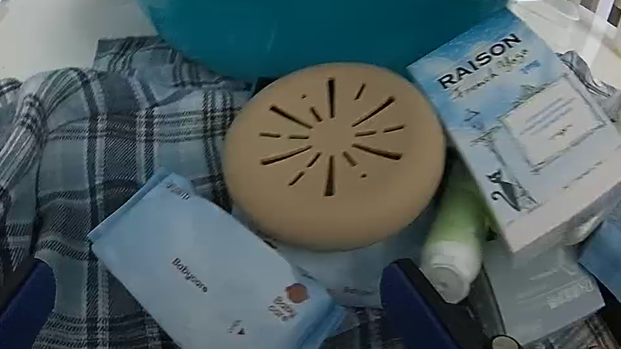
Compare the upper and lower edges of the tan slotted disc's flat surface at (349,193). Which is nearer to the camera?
lower
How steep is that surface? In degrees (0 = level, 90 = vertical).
15 degrees
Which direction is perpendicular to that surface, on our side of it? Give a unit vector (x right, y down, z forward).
(-0.12, -0.57, -0.81)
